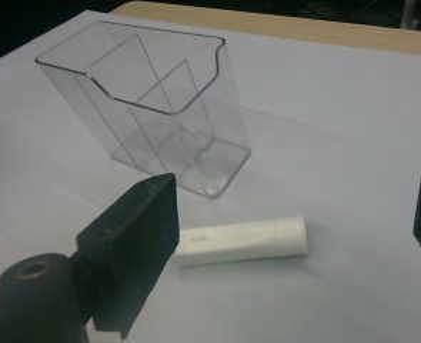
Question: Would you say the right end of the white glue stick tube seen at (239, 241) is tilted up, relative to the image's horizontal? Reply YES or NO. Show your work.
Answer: Ends: right (305, 231); left (171, 251)
Result: YES

